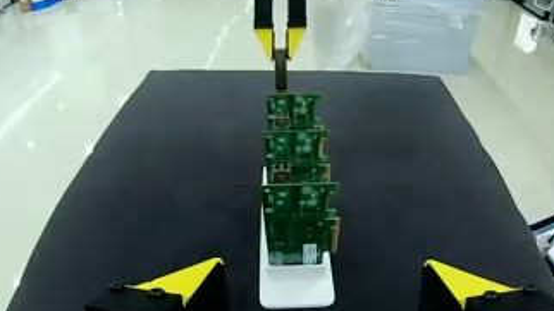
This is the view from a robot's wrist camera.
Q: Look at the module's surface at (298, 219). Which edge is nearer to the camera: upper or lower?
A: the upper edge
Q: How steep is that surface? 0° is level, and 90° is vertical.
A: 88°
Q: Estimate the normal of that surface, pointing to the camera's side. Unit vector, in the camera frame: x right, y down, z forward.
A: (0.00, 0.59, -0.80)
